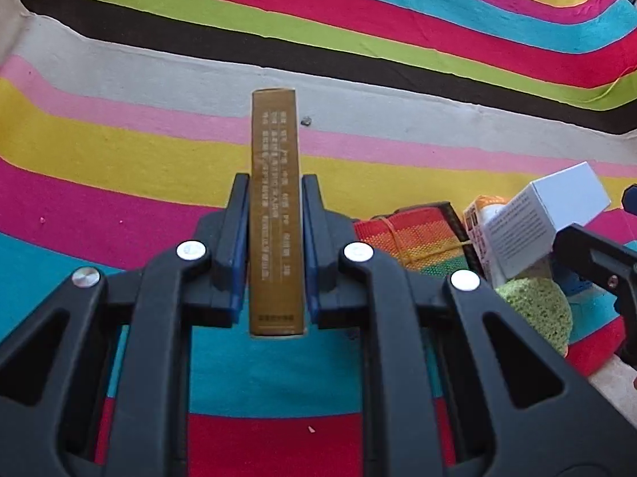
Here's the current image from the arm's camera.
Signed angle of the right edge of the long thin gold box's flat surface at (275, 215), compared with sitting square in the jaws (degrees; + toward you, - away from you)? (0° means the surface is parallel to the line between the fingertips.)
4

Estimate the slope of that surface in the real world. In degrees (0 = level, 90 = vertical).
20°

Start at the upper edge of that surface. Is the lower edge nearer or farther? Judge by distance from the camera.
nearer

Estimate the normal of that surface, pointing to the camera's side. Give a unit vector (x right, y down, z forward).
(0.06, -0.18, -0.98)

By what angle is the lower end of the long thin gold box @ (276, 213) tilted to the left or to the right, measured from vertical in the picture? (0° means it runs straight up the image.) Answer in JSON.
{"direction": "none", "degrees": 0}

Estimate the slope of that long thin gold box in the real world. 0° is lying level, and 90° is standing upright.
14°

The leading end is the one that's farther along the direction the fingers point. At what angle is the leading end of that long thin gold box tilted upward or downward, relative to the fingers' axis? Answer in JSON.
{"direction": "up", "degrees": 40}

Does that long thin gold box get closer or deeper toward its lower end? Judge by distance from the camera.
closer

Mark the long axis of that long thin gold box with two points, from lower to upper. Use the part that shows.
(277, 336) and (275, 88)

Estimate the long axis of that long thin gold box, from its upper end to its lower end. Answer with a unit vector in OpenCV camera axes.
(0.05, 0.98, -0.18)

